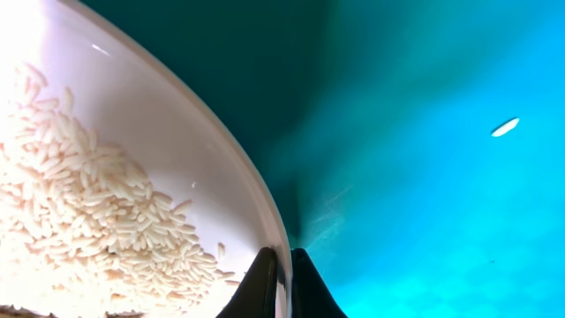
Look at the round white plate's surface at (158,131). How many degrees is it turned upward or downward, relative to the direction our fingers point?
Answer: downward by 2 degrees
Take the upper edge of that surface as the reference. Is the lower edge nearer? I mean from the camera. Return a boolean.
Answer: false
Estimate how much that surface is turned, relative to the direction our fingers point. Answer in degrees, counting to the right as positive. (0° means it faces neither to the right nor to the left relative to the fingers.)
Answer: -1
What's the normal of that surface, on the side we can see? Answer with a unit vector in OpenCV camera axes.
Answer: x=-0.02, y=0.48, z=-0.88
